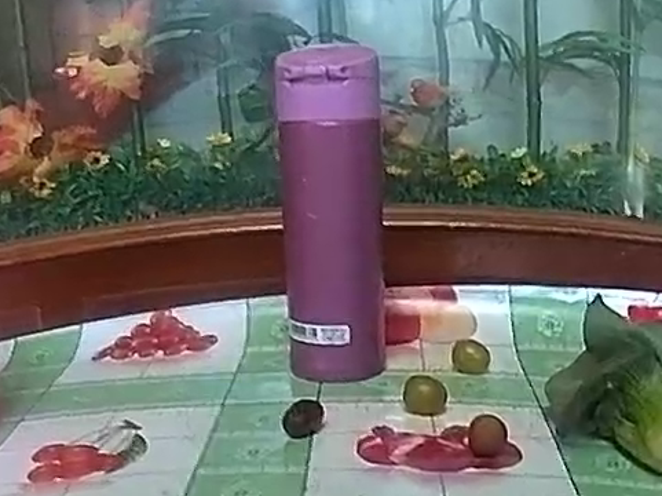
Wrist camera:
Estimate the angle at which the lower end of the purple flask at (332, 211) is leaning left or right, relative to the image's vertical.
right by 2 deg
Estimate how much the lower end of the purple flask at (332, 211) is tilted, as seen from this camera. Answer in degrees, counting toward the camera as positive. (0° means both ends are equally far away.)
-10
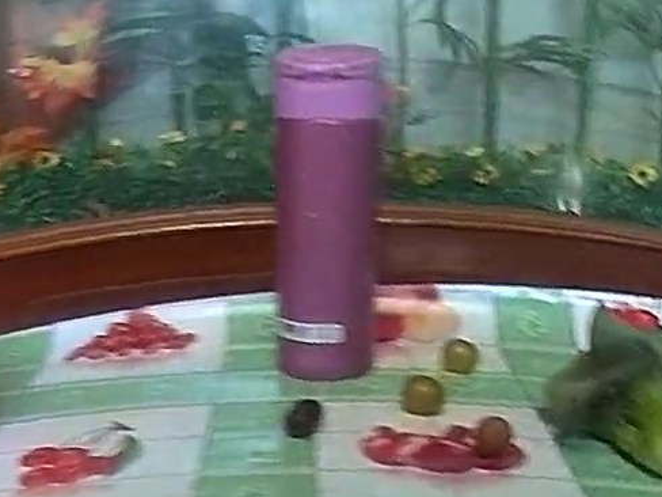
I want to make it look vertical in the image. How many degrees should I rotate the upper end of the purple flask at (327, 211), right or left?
turn it left by 1 deg
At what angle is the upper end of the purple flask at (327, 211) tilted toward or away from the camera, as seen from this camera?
toward by 10 deg
